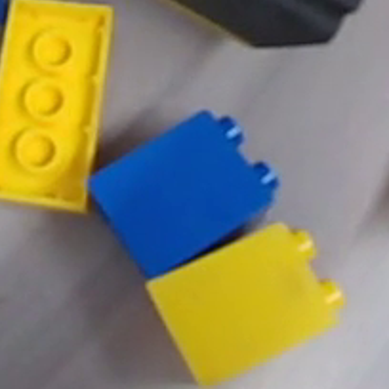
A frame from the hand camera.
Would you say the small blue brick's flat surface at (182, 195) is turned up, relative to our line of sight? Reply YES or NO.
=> YES
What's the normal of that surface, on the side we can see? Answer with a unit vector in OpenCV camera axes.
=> [0.01, -0.21, -0.98]
